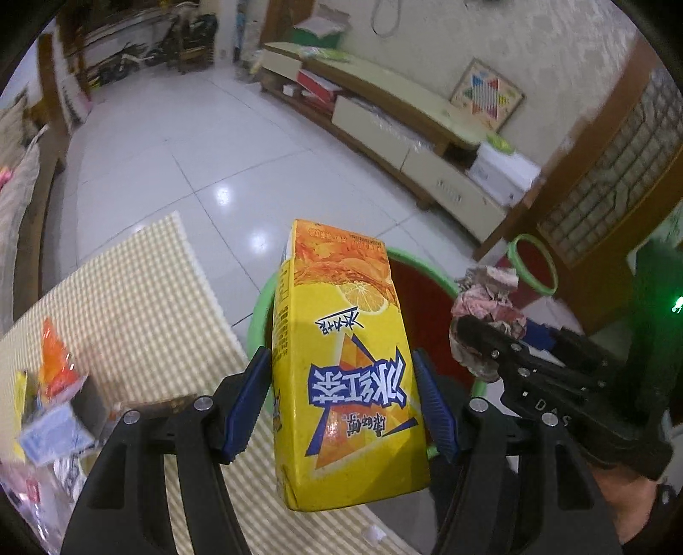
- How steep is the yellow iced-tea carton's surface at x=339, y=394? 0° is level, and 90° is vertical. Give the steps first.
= Normal (right, down, forward): x=0.30, y=-0.58, z=-0.76
Up: x=0.20, y=-0.51, z=-0.84
Result: 9°
